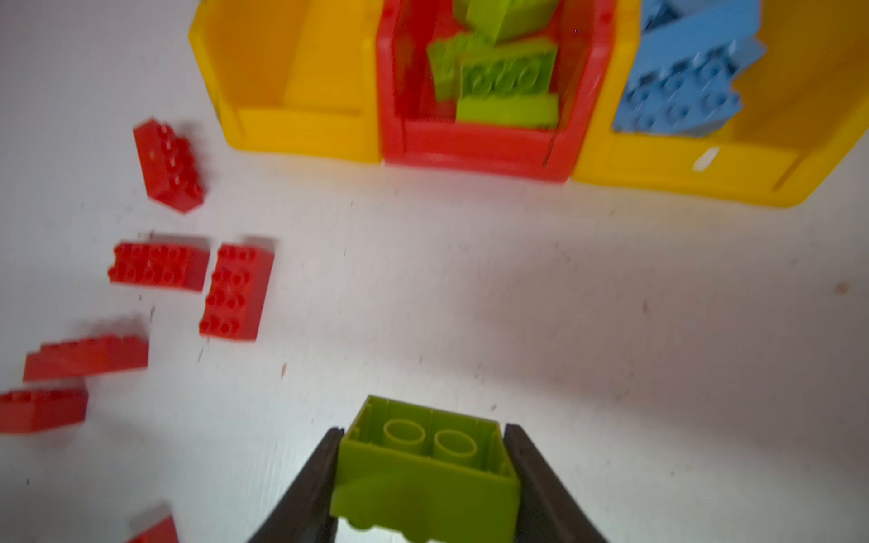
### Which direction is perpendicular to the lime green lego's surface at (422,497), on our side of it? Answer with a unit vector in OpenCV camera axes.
x=-0.08, y=0.10, z=-0.99

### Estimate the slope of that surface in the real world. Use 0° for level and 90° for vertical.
17 degrees

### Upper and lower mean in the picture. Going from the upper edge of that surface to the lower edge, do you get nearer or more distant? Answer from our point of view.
more distant

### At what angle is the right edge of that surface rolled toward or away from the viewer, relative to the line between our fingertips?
toward by 8 degrees

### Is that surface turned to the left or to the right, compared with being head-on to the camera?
left

